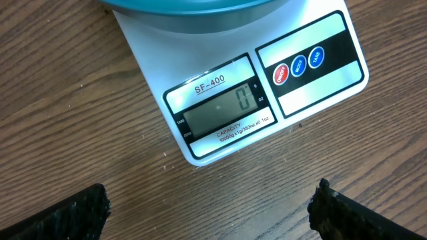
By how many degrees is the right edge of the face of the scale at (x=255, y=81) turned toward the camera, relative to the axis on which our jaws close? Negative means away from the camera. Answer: -3
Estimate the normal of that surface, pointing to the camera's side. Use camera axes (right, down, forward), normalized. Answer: (0.04, 0.11, -0.99)
